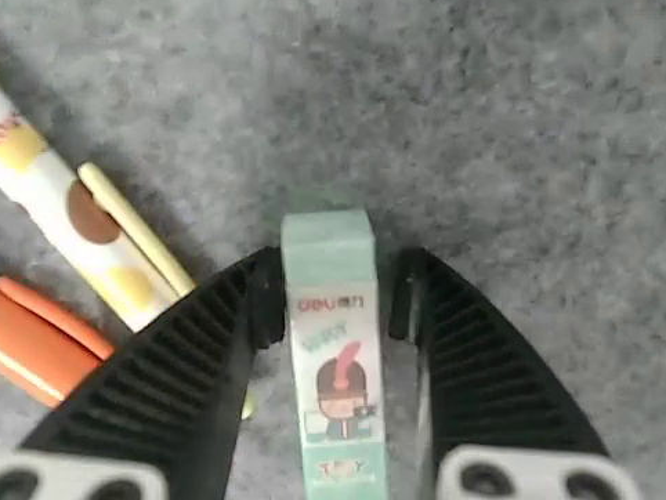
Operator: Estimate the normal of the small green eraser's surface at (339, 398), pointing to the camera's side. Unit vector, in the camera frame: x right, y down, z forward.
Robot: x=0.01, y=0.42, z=-0.91
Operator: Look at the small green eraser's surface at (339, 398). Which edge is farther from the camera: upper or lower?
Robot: lower
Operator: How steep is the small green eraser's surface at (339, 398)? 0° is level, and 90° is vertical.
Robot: 2°
